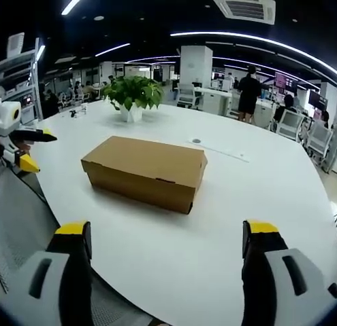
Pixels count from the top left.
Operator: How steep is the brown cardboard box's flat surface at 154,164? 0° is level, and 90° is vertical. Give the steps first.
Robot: Normal (right, down, forward): [0.02, -0.82, -0.57]
Up: [0.03, -0.82, -0.57]
Result: 0°
